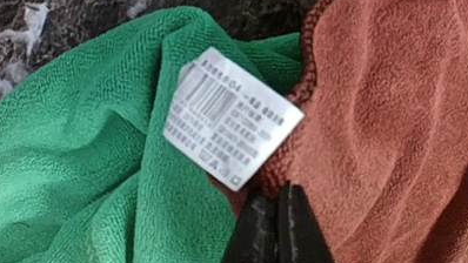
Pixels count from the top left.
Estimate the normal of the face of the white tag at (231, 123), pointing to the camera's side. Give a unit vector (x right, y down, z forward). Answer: (-0.40, 0.08, -0.91)
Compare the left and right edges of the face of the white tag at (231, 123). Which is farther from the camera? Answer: Left
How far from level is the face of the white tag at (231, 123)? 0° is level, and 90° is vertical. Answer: 42°
